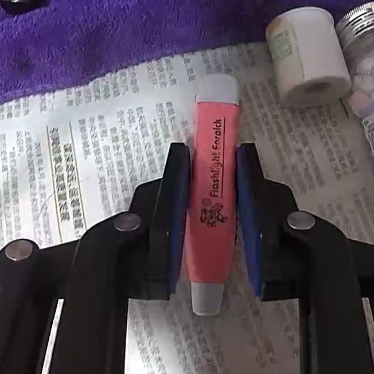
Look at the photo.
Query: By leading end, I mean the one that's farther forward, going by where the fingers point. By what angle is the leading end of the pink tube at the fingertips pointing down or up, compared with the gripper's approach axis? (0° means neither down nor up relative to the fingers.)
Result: up by 45°
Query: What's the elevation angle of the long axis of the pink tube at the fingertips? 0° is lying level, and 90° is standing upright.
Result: 0°
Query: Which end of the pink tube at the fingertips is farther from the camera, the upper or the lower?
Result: the upper end
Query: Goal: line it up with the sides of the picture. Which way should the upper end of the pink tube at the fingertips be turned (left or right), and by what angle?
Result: turn it left by 4°
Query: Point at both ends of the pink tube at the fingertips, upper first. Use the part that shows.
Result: (220, 74) and (204, 315)
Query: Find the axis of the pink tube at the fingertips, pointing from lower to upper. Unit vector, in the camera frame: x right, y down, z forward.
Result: [0.09, -0.98, 0.16]
